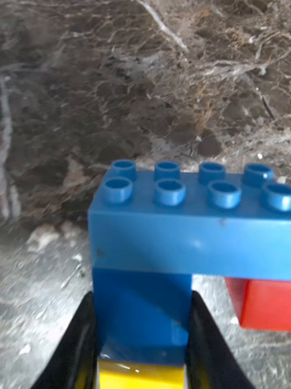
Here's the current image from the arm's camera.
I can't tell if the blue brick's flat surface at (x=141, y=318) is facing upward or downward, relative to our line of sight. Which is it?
down
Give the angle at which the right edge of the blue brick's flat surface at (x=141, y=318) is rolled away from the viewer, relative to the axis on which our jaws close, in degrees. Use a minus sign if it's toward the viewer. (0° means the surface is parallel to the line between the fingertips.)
-4
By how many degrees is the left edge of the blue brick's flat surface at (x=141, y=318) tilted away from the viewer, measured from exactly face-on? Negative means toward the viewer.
4
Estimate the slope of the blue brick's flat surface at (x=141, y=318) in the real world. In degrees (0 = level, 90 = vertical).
23 degrees
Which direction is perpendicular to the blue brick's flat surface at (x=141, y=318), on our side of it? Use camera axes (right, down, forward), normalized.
[-0.03, 0.40, -0.91]
